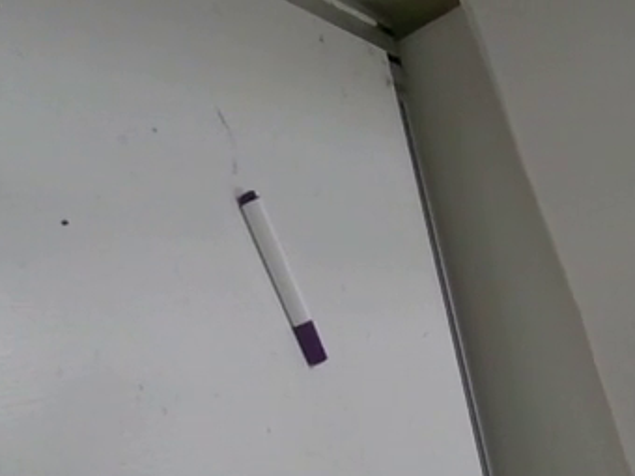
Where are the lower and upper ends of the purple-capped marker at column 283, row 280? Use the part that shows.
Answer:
column 318, row 364 and column 245, row 192
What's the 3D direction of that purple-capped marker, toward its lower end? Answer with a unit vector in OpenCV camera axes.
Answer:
(0.40, 0.92, 0.00)
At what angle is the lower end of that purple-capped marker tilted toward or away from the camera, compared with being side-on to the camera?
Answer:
2° away from the camera
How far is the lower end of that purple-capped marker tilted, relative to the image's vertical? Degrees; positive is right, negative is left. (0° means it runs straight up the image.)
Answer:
23
